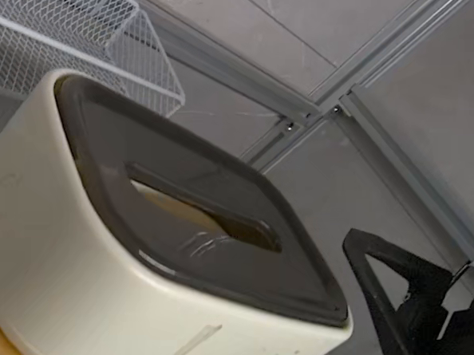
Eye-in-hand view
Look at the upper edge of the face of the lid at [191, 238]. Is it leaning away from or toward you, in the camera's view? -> away
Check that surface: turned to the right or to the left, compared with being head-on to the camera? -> right
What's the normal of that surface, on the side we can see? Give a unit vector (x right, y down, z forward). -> x=0.71, y=-0.66, z=-0.26
